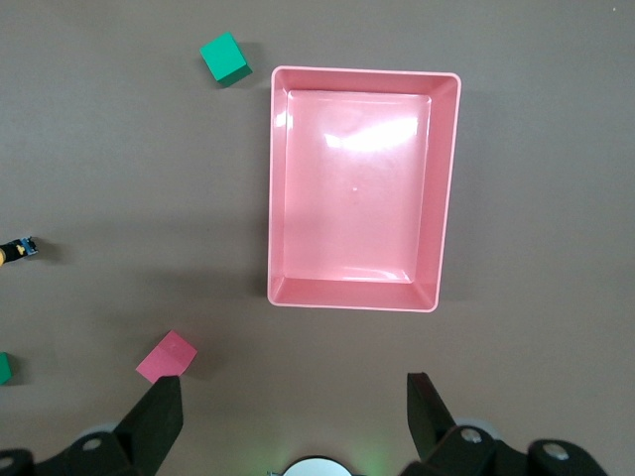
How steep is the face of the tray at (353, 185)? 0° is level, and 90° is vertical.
0°
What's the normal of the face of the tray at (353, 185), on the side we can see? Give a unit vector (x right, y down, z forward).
[-0.03, 0.20, -0.98]
